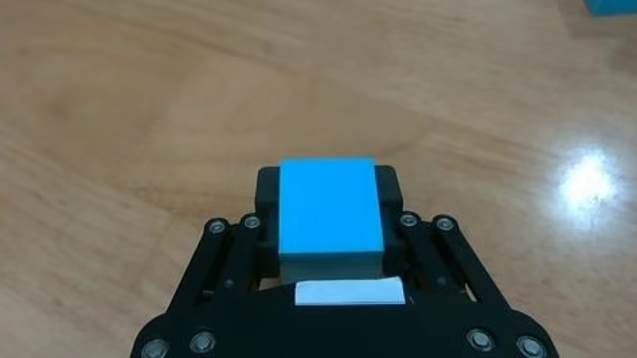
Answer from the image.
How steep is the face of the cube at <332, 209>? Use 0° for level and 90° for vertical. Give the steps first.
Normal (right, down, forward): (-0.05, -0.65, -0.76)
Up: (-0.08, -0.46, -0.88)
Result: 13 deg

